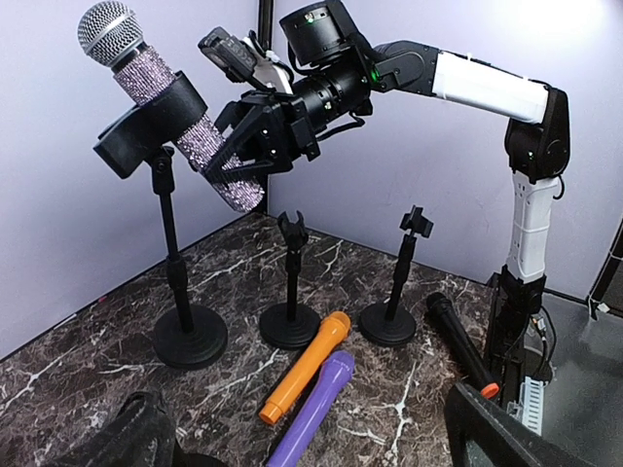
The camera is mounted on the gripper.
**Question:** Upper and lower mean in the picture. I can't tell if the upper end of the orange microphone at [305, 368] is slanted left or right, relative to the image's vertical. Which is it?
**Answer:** Right.

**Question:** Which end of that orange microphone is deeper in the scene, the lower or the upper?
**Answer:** Upper.

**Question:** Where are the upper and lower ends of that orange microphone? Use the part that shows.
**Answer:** [345, 313] and [264, 421]

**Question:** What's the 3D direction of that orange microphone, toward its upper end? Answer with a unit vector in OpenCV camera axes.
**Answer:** [0.50, -0.45, 0.74]

